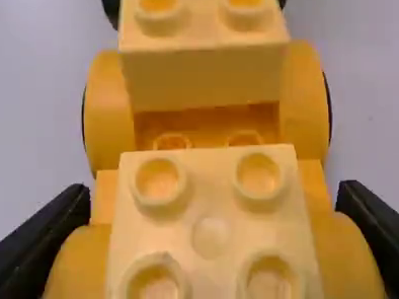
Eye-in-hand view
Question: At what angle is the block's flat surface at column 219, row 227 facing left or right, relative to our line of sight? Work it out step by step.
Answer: Normal (right, down, forward): x=-0.08, y=-0.50, z=-0.86
Result: 2° left

